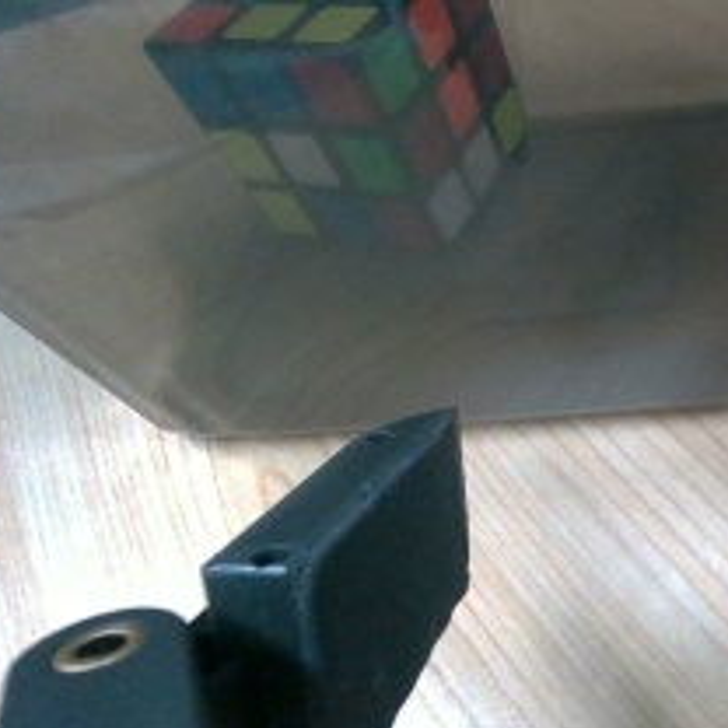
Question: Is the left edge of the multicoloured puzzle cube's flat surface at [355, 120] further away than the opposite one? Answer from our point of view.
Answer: yes

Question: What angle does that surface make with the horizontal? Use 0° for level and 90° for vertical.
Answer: 85 deg

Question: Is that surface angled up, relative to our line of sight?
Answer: no

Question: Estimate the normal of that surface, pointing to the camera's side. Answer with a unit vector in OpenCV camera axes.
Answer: (-0.18, 0.80, -0.57)

